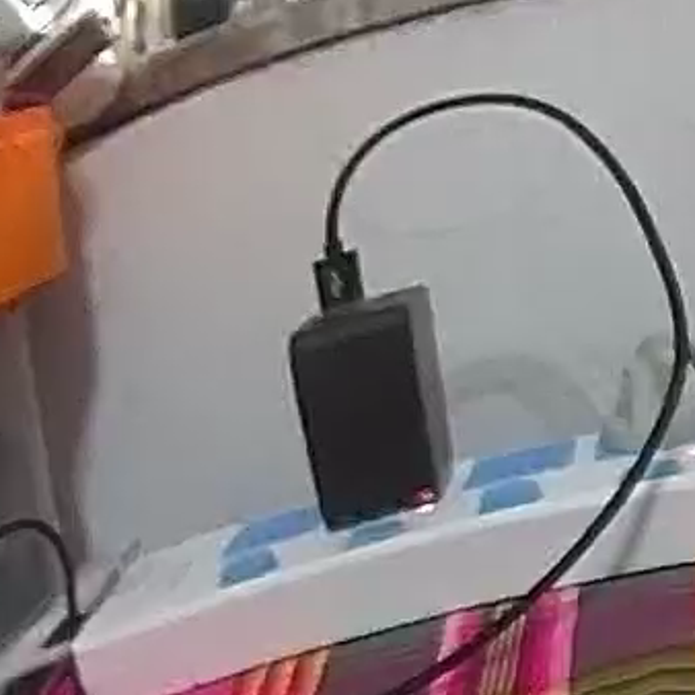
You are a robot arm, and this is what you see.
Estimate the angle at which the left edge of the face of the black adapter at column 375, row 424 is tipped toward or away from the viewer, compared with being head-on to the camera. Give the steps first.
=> Normal (right, down, forward): (-0.10, 0.20, -0.97)
Result: 4° away
